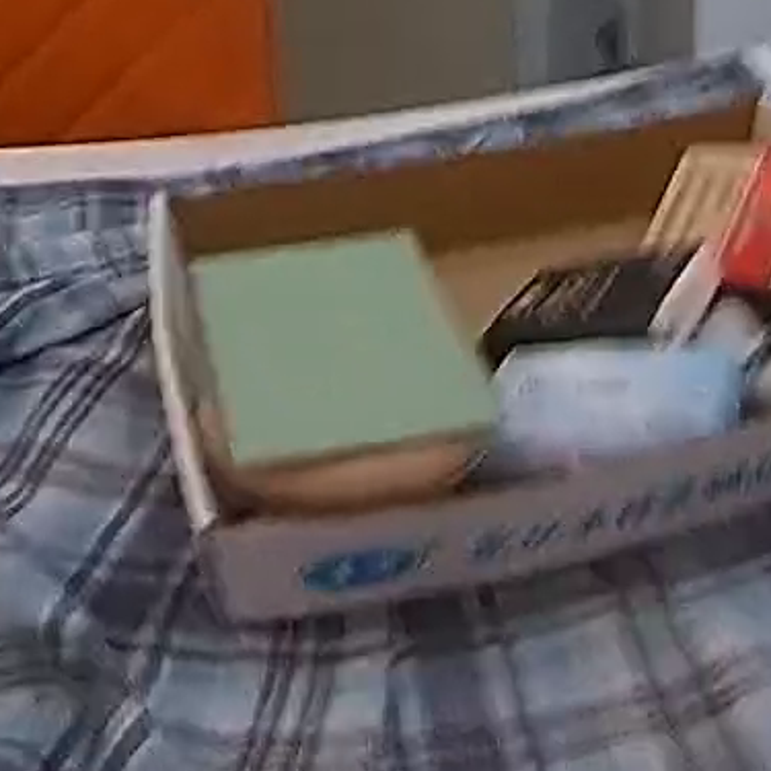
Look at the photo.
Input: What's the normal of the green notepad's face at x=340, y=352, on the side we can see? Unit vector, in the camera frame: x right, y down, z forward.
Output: x=0.00, y=-0.69, z=-0.72
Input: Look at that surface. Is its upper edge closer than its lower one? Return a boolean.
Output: False
